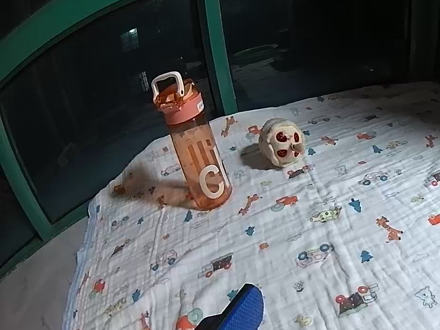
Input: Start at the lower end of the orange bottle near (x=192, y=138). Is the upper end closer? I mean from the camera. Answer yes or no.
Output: yes
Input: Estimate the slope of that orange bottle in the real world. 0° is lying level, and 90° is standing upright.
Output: 89 deg
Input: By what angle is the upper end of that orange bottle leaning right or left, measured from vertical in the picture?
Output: left by 19 deg
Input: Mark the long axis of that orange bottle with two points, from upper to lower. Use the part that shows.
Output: (x=172, y=69) and (x=218, y=206)
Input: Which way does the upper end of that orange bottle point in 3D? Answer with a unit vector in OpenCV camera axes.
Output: (-0.33, -0.84, -0.43)
